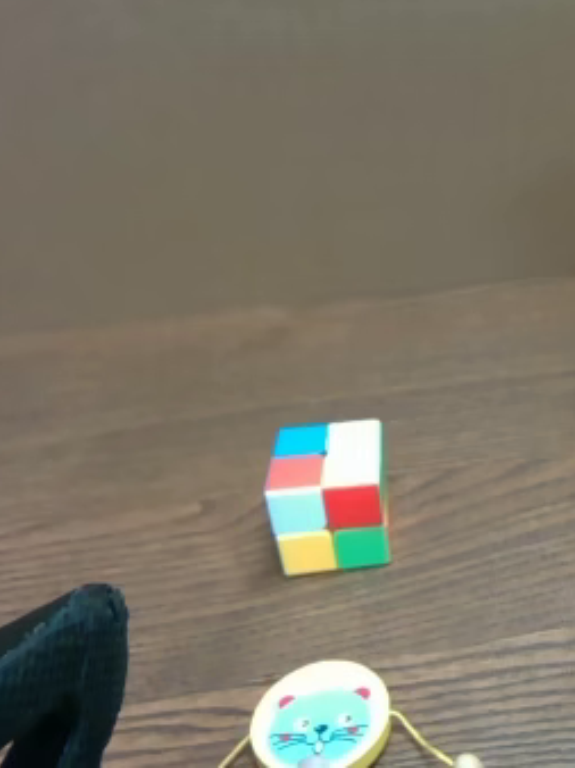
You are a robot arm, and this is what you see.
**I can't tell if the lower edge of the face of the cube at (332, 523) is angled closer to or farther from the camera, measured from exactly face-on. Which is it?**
farther

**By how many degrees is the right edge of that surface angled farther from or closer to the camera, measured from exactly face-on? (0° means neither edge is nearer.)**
4 deg closer

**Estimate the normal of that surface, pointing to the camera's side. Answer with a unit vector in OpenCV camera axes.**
(-0.11, 0.55, -0.83)

